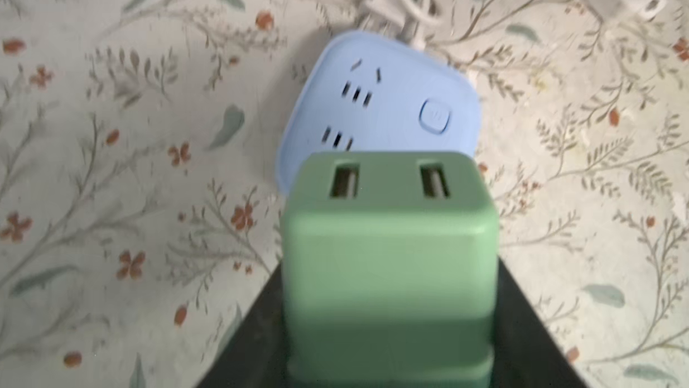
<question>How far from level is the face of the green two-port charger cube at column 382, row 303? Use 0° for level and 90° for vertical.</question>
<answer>29°</answer>
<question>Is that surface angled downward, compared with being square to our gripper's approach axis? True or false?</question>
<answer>false</answer>
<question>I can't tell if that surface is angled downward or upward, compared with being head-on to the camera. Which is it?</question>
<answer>down</answer>
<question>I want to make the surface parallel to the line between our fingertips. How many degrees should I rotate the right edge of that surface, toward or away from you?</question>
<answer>turn it 1° toward me</answer>
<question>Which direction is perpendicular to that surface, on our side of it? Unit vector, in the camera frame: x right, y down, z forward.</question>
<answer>x=-0.08, y=0.48, z=-0.87</answer>
